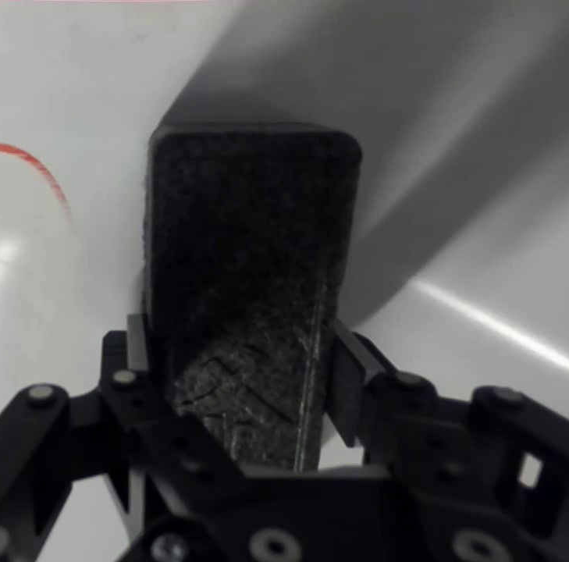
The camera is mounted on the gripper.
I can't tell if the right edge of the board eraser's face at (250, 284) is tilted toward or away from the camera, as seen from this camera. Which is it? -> Away from the camera.
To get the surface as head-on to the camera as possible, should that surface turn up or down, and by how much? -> Turn it up by 17 degrees.
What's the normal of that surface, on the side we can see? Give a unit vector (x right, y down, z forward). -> x=0.27, y=0.28, z=-0.92
